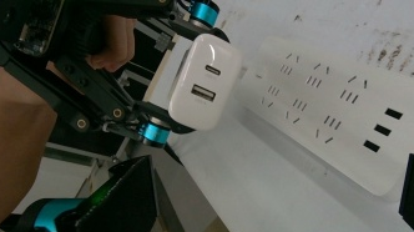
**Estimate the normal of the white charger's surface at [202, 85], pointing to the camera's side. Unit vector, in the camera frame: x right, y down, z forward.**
(-0.01, 0.07, -1.00)

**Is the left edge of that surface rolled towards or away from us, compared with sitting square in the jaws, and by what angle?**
8° towards

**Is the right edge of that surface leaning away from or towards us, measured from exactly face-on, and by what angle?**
1° towards

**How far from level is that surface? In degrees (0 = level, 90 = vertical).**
59°

